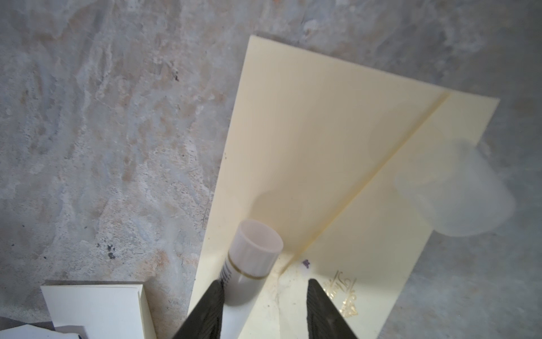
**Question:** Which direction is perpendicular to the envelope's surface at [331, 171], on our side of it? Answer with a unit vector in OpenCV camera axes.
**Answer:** [-0.18, 0.09, -0.98]

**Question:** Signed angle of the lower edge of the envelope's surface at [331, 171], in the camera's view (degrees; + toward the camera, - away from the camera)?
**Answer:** -6

